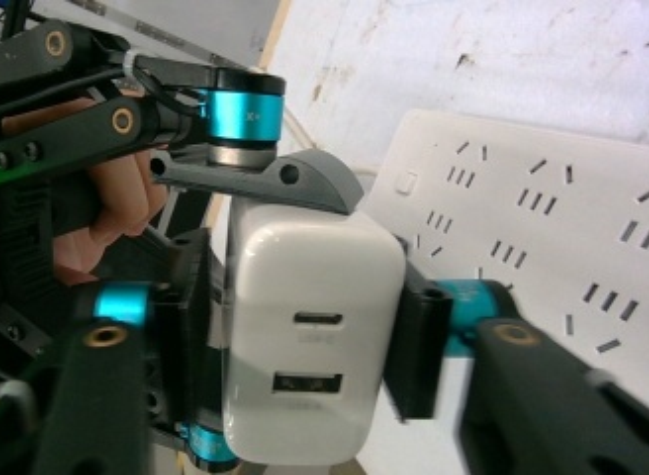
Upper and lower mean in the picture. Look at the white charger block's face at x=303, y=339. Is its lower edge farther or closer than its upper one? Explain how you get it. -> Normal (right, down, forward): x=0.26, y=0.29, z=-0.92
Result: Farther.
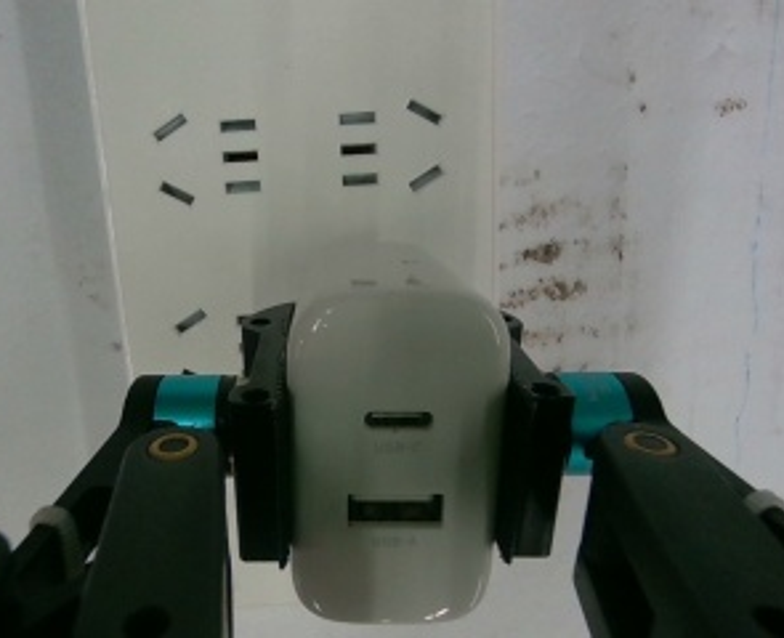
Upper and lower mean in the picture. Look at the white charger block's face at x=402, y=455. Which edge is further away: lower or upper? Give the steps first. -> Normal (right, down, forward): x=0.13, y=0.21, z=-0.97
Result: Lower.
